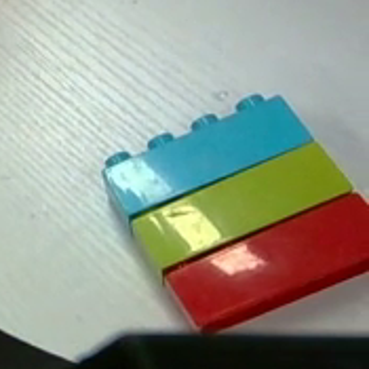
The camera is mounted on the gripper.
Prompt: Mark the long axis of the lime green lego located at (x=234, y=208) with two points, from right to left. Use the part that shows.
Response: (x=336, y=166) and (x=141, y=247)

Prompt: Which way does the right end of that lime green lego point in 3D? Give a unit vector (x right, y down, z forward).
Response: [0.88, -0.46, 0.15]

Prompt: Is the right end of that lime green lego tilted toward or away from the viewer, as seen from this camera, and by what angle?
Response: away by 10 degrees

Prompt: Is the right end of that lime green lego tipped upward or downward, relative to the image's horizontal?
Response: up

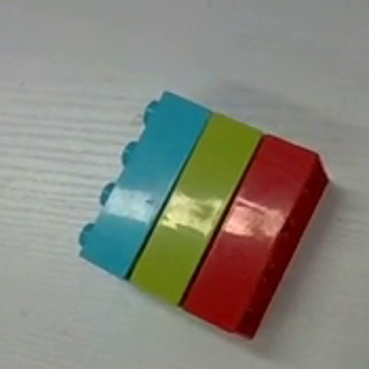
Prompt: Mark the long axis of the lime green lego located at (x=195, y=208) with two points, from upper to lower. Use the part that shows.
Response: (x=239, y=121) and (x=152, y=294)

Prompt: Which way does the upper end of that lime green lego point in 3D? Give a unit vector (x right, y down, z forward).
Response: [0.45, -0.89, 0.11]

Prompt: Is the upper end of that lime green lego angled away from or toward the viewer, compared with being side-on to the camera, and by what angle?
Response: away by 5 degrees

